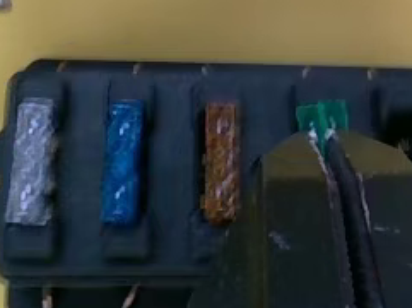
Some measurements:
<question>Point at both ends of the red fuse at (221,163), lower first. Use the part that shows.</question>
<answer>(219,224) and (222,103)</answer>
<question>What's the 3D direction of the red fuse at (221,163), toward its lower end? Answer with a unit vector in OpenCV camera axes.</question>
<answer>(-0.03, 0.98, -0.19)</answer>
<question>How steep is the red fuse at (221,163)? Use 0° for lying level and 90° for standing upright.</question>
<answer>0 degrees.</answer>
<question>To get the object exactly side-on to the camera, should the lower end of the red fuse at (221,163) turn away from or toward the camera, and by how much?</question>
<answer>Turn it away from the camera by 10 degrees.</answer>
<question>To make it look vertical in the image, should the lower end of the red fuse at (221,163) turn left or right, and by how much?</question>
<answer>Turn it right by 1 degree.</answer>
